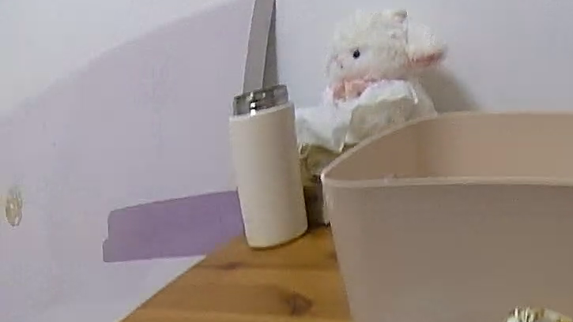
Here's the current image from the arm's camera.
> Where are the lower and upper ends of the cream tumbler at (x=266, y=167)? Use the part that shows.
(x=277, y=245) and (x=259, y=89)
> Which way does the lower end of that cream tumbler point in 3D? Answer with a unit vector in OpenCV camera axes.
(0.16, 0.96, 0.21)
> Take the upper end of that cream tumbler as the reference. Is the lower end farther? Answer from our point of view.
yes
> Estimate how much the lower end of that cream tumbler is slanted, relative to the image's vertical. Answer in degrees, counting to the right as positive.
6
